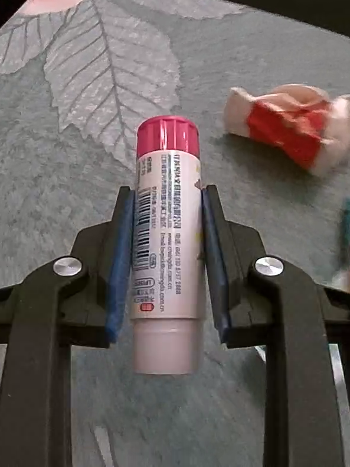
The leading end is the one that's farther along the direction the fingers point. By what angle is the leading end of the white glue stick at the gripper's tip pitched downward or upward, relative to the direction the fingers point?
Up by 41 degrees.
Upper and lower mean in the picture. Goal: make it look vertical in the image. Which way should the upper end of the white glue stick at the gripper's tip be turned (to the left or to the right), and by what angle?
0 degrees.
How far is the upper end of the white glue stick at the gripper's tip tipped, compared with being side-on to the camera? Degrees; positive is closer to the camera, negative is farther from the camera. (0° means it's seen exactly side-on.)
-13
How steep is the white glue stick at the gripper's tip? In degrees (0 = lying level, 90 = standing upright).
8 degrees.
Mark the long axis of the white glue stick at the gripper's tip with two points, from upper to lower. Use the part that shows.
[168, 116] and [168, 374]
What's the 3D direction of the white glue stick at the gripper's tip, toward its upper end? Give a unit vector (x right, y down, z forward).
[-0.01, -0.97, 0.23]
